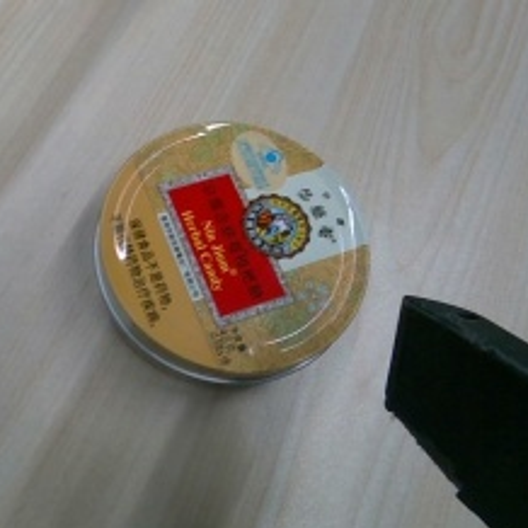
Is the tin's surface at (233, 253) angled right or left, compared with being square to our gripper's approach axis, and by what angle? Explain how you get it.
Normal (right, down, forward): (0.29, -0.38, -0.88)
Fingers: (-0.22, -0.25, 0.94)
Result: right by 6 degrees
